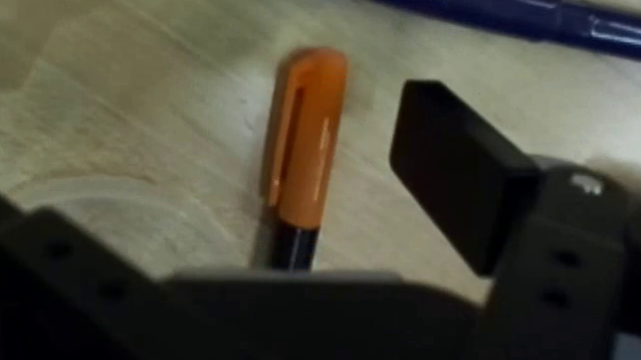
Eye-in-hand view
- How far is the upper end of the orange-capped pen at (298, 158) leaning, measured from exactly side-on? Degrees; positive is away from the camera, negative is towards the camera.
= -22
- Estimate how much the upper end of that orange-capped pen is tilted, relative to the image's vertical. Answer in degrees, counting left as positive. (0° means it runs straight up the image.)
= -8
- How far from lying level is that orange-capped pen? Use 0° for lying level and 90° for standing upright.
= 2°
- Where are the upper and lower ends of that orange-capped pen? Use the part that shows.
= (313, 45) and (282, 275)
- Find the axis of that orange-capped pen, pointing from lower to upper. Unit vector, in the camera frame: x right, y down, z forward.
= (0.16, -0.91, -0.39)
